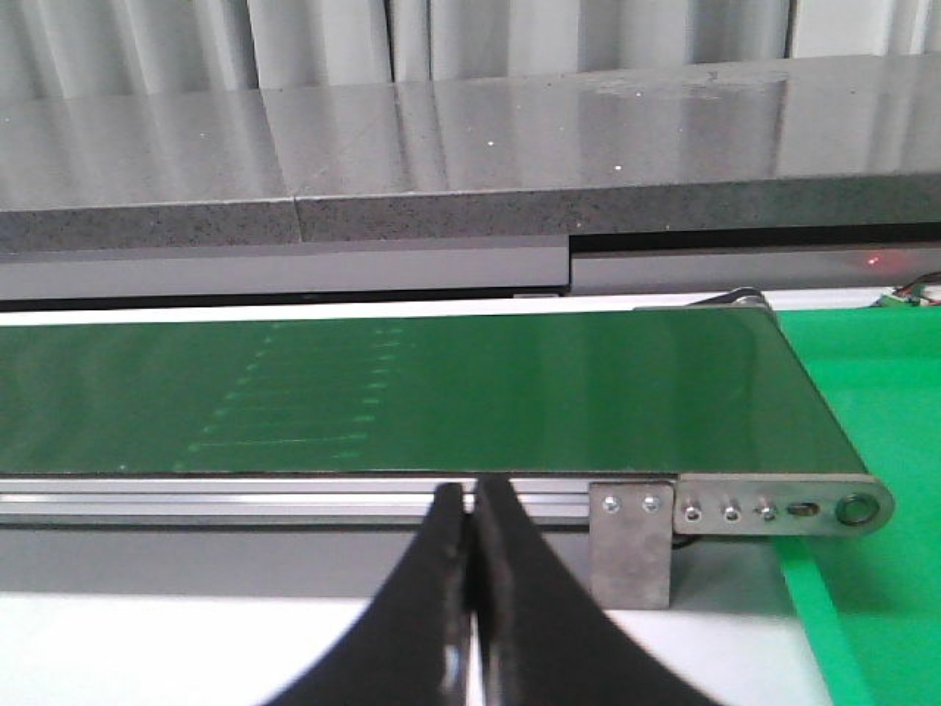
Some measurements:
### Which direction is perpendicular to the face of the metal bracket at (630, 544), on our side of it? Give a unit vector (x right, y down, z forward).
[-0.09, 0.48, -0.87]

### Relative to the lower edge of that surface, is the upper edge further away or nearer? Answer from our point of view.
nearer

